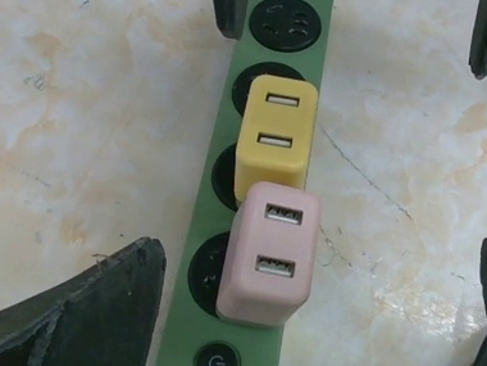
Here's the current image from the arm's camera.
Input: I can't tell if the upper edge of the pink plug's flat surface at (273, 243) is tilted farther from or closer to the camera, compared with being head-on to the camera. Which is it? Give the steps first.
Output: Normal (right, down, forward): (0.10, -0.40, -0.91)
Result: Farther
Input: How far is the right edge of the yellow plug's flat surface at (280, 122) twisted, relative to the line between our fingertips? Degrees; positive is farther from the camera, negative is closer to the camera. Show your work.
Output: Normal (right, down, forward): (0.00, -0.46, -0.89)
Line between the fingertips: (0.99, 0.00, -0.14)
Result: 7
